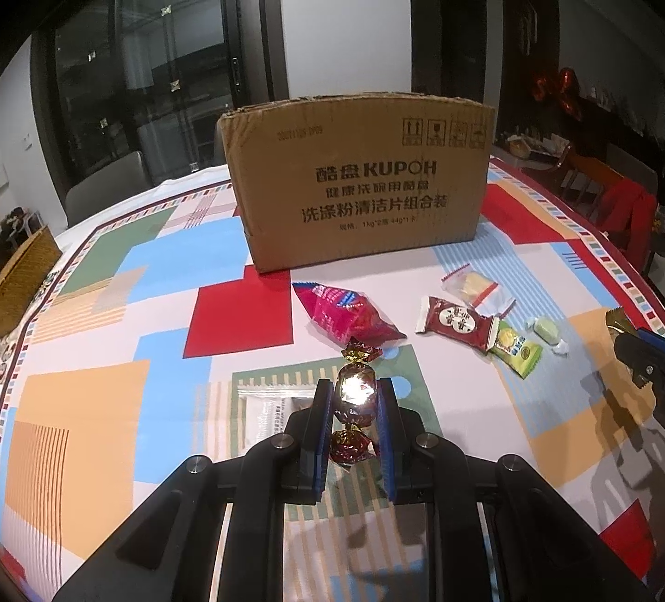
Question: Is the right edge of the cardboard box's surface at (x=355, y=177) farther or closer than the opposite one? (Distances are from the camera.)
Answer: Farther

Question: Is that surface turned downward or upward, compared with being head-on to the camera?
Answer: Downward

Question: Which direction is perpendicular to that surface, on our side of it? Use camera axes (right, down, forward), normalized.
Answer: (0.17, 0.68, -0.71)

